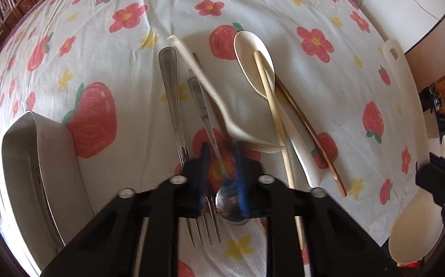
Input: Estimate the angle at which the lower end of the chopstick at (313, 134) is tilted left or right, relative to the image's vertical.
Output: Right by 31 degrees.
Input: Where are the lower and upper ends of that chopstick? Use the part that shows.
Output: (345, 196) and (273, 75)
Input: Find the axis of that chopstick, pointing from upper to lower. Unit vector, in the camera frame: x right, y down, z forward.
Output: (0.52, 0.85, -0.07)
